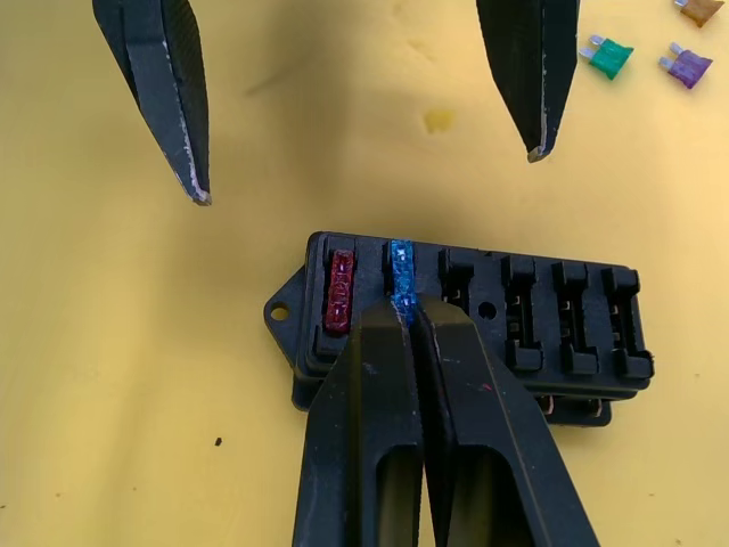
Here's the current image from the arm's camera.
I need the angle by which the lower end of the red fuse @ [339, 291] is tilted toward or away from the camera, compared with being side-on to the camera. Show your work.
Ends: lower [335, 334]; upper [344, 249]
Axis, upper to lower (right, down, forward): x=-0.08, y=0.94, z=-0.32
Result: 16° toward.

